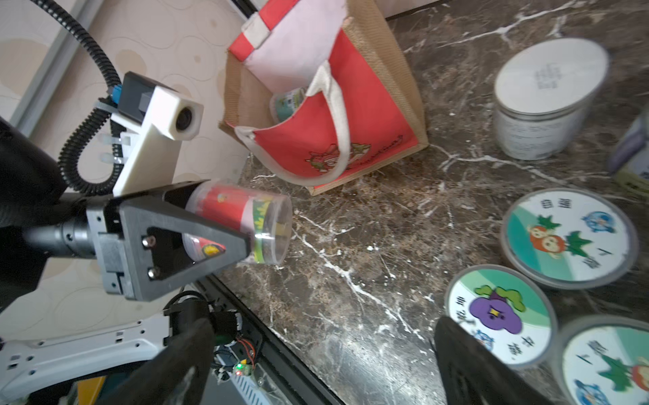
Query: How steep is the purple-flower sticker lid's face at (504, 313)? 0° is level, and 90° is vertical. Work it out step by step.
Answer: Normal (right, down, forward): (-0.58, -0.30, -0.76)
Up: (-0.57, -0.31, -0.76)
Result: 1 degree
